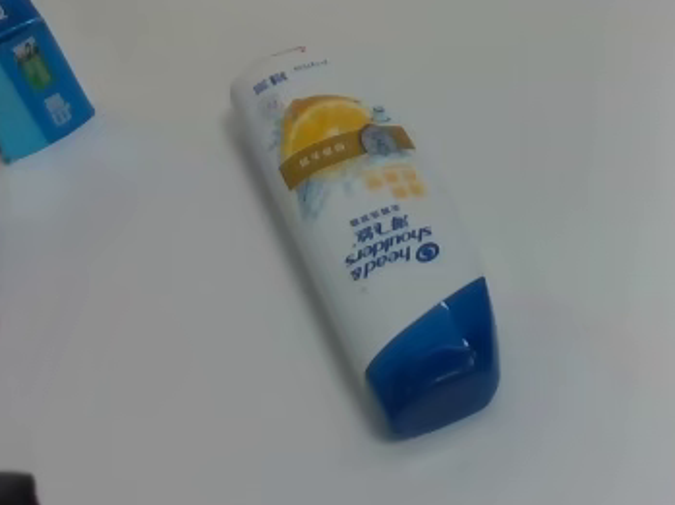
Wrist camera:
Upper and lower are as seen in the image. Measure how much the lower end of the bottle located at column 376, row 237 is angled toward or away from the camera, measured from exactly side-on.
37 deg toward the camera.
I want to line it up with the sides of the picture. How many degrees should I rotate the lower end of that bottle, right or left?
Turn it 25 deg left.
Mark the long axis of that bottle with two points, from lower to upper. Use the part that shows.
column 461, row 419 and column 287, row 49
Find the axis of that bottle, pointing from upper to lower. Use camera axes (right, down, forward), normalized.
[0.33, 0.74, -0.58]
